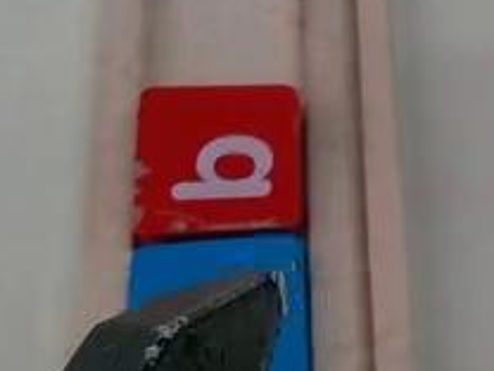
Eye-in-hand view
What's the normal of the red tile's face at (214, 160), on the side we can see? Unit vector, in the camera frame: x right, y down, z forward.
[-0.22, -0.44, -0.87]
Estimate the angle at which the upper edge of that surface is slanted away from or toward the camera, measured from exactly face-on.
Away from the camera by 28°
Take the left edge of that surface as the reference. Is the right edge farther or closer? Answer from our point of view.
Closer
